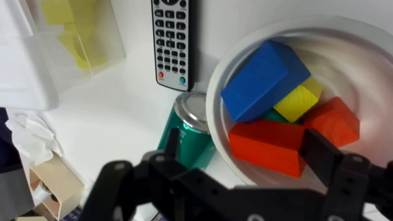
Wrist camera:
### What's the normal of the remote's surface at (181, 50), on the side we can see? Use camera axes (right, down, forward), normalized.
(-0.49, 0.42, -0.76)

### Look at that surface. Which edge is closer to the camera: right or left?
right

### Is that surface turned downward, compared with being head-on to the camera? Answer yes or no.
yes

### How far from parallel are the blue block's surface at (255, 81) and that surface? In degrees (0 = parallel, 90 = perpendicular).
31 deg

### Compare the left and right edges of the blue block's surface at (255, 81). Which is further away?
left

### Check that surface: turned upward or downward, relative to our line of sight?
up

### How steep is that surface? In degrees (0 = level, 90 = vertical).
28 deg

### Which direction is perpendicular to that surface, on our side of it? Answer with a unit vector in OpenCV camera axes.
(-0.65, -0.09, -0.76)

